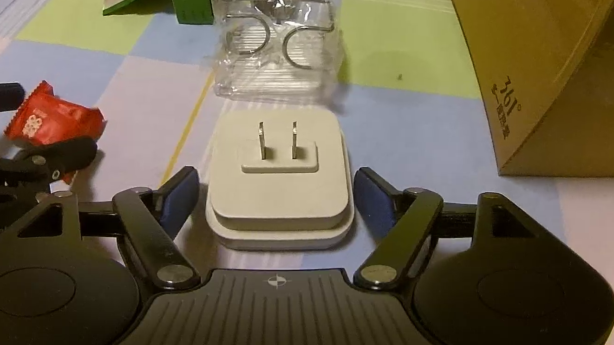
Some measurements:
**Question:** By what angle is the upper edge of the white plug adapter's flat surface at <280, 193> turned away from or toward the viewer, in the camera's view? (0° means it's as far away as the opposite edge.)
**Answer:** away by 24 degrees

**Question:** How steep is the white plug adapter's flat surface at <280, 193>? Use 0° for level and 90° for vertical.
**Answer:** 1 degree

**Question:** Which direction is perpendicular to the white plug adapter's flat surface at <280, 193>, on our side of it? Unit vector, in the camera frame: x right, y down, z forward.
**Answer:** (0.05, -0.46, -0.88)

